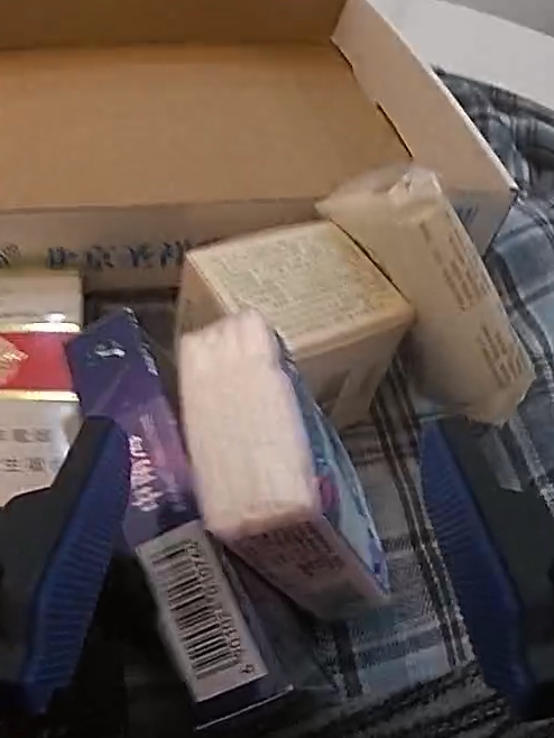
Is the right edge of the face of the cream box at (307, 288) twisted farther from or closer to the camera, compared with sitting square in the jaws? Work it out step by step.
Normal (right, down, forward): [0.18, -0.60, -0.78]
Line between the fingertips: [1.00, 0.00, 0.02]
Result: farther

